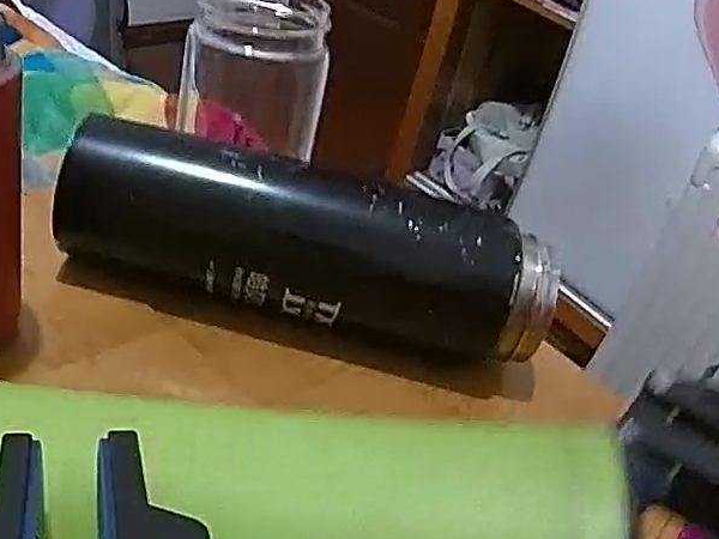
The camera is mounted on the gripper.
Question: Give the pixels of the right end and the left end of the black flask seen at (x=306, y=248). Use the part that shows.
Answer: (x=551, y=319) and (x=56, y=182)

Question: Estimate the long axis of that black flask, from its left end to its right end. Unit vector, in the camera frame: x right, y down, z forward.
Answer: x=0.96, y=0.26, z=0.09

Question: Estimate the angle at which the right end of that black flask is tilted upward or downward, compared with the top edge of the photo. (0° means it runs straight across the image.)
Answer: 16° down

